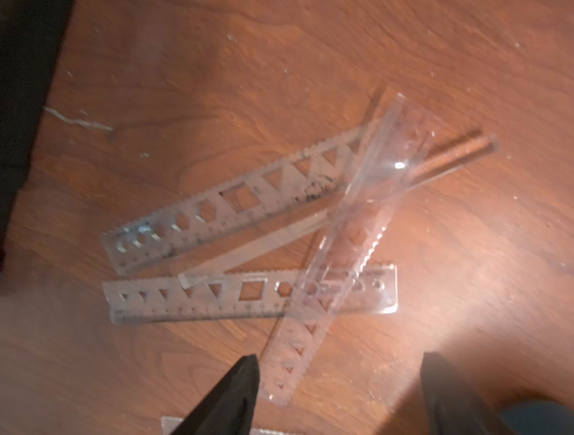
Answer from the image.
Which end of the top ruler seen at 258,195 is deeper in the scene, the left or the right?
left
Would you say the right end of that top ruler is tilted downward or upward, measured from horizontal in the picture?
up
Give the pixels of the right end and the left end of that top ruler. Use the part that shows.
370,147 and 109,259
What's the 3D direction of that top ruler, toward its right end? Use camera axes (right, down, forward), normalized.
x=0.88, y=-0.34, z=-0.33
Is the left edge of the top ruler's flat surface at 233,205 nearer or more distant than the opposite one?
more distant
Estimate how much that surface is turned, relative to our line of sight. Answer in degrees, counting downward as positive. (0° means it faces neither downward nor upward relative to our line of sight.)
7
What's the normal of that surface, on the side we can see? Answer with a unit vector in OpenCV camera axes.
x=-0.30, y=0.15, z=-0.94
